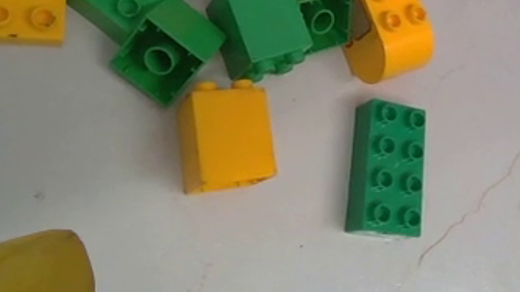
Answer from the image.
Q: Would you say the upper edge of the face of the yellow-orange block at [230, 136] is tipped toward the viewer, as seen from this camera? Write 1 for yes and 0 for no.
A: 0
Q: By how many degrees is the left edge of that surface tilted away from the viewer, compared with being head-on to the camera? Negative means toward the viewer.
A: -14
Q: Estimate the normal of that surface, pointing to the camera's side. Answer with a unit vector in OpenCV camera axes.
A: x=0.28, y=-0.16, z=-0.95
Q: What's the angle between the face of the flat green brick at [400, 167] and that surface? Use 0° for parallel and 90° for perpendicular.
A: 2 degrees
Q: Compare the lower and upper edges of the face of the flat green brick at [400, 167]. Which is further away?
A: upper
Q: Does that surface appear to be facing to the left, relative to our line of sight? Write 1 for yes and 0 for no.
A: 0
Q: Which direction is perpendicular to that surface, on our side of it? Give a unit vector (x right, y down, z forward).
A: x=0.26, y=-0.18, z=-0.95
